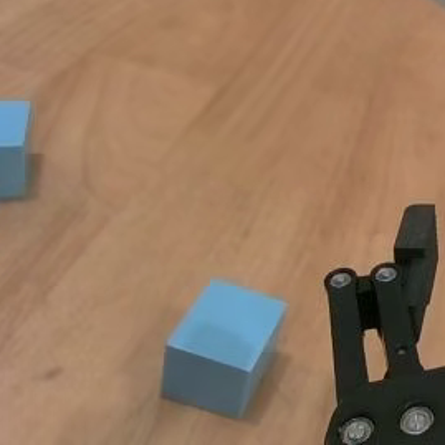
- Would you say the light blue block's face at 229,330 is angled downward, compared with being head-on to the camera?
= no
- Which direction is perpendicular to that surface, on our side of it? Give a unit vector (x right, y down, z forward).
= x=0.07, y=-0.68, z=-0.73
